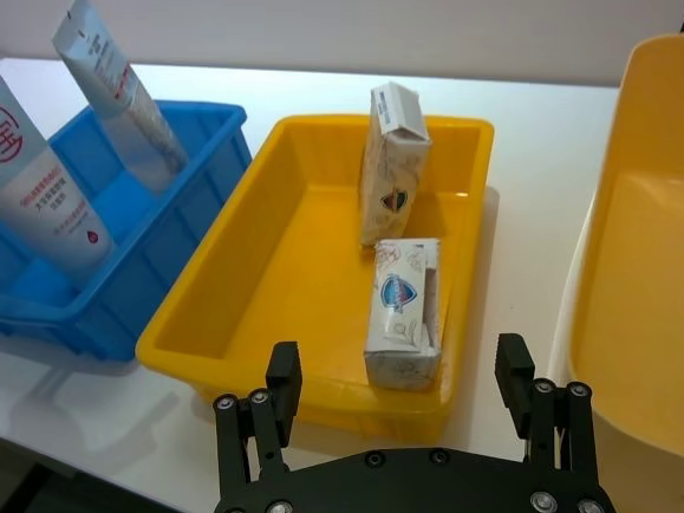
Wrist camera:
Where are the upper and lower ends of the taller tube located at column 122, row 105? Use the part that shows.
column 59, row 5 and column 173, row 187
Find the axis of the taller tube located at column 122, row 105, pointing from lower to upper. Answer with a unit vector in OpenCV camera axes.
[-0.13, -0.58, -0.81]
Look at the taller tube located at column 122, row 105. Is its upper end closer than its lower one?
yep
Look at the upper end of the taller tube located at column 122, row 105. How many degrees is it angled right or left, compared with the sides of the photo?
32° left
